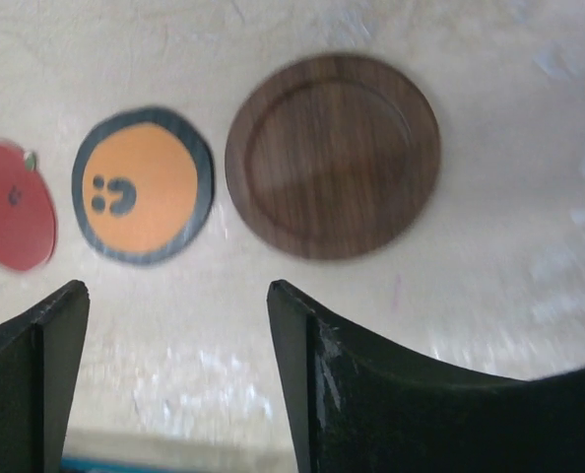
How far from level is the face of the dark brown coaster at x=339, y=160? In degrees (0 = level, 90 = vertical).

0 degrees

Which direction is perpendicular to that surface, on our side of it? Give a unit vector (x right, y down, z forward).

x=-0.18, y=0.21, z=-0.96

